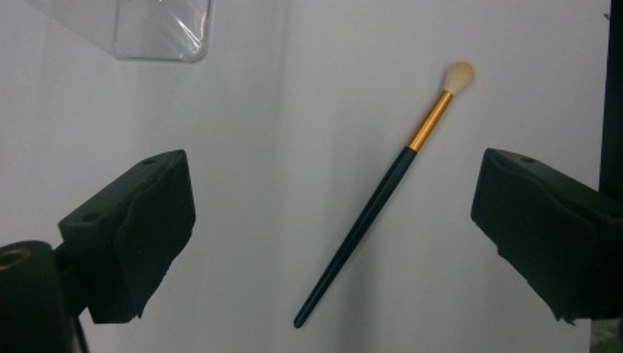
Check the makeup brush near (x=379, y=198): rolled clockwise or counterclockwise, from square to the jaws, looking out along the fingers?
CW
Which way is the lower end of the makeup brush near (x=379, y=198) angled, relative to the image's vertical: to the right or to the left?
Left
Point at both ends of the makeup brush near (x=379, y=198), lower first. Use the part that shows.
(x=295, y=326) and (x=468, y=63)
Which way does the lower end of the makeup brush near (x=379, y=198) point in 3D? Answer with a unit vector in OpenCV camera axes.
(-0.54, 0.84, 0.04)
